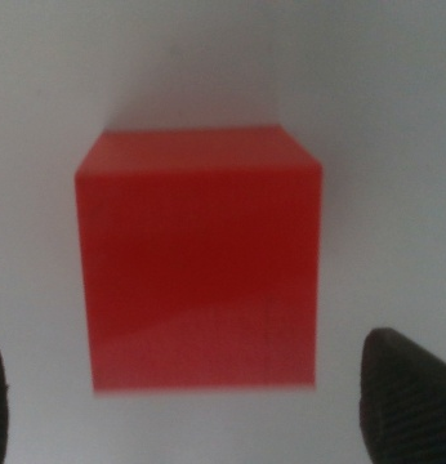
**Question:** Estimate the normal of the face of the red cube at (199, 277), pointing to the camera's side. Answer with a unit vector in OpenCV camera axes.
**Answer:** x=0.10, y=0.28, z=-0.96

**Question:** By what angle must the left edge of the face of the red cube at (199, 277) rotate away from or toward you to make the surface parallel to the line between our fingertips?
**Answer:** turn it 1 deg away from me

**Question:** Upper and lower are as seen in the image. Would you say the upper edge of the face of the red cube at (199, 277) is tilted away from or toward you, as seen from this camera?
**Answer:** toward

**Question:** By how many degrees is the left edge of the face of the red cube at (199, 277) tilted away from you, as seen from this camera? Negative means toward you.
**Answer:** -4

